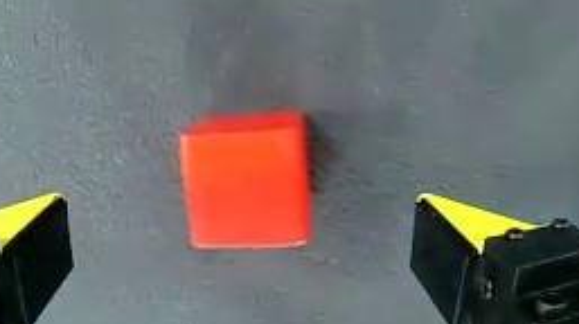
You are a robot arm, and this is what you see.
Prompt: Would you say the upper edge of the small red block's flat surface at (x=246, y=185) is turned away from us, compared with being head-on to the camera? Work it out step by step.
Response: Normal (right, down, forward): [-0.06, 0.23, -0.97]
Result: No.

